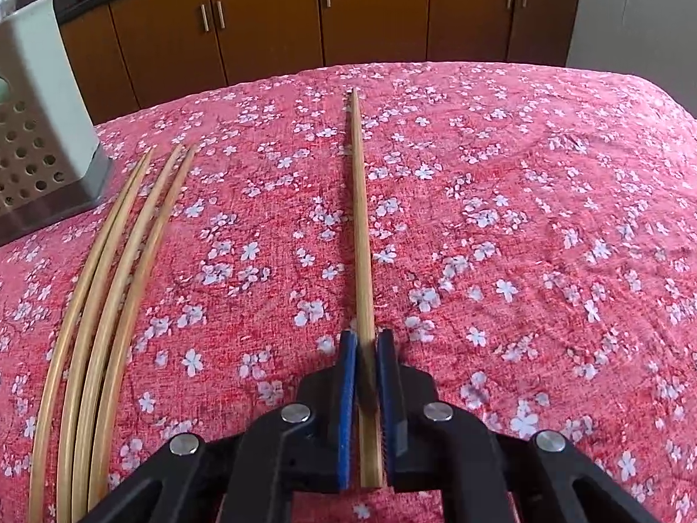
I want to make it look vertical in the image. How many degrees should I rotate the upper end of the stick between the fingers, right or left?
turn it right by 3°
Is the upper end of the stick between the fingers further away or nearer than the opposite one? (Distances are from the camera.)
further away
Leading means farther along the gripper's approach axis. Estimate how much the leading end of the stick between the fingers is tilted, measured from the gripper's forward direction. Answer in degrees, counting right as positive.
-3
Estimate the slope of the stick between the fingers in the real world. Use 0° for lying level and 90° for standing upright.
2°
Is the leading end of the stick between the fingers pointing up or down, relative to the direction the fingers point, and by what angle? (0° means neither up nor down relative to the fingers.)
up by 33°
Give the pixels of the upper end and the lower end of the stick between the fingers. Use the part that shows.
355,89 and 373,488
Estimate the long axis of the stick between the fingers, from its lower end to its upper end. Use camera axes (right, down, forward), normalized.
[-0.01, -0.76, 0.65]
